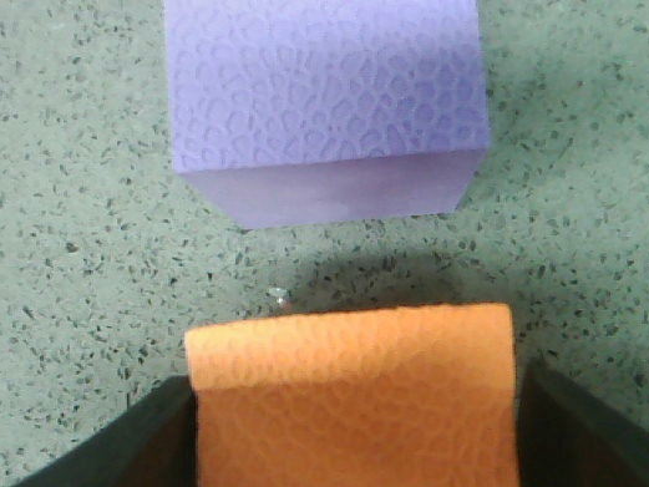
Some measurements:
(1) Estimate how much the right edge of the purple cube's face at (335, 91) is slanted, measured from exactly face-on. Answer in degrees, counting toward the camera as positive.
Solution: 5
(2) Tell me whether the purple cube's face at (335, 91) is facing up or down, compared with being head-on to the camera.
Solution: up
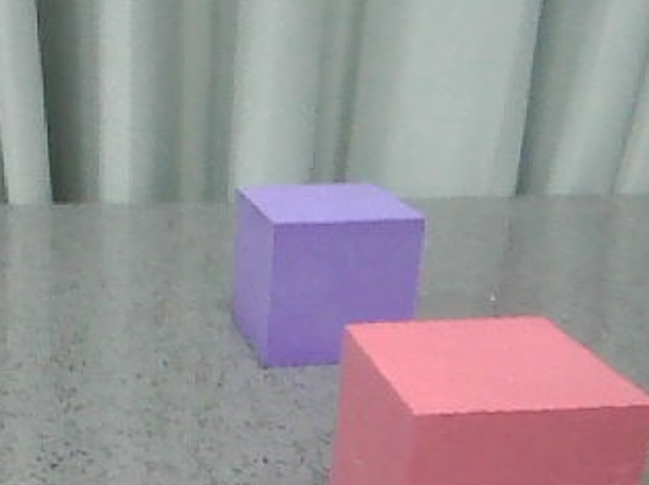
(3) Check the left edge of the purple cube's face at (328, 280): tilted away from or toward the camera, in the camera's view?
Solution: toward the camera
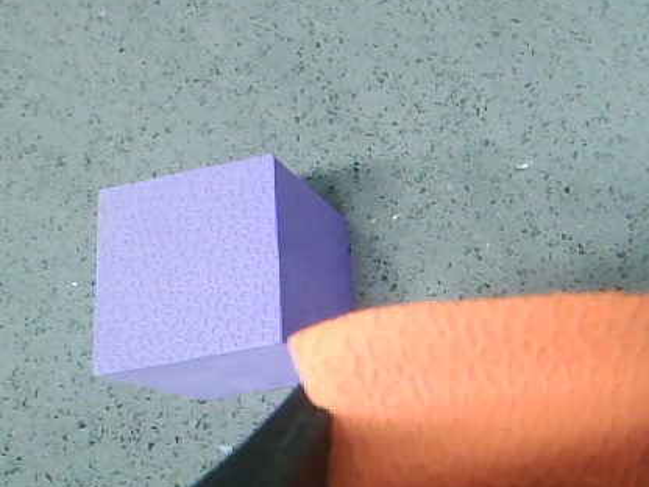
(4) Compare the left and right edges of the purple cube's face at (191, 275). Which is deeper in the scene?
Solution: the left edge
